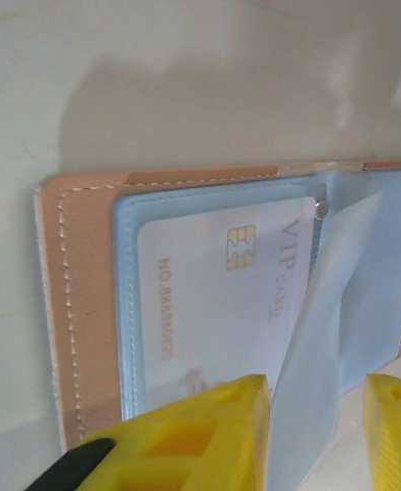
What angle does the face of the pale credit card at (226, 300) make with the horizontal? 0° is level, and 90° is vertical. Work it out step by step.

Normal (right, down, forward): (0.53, 0.28, -0.80)
Up: (0.53, 0.30, -0.79)
Result: 1 deg

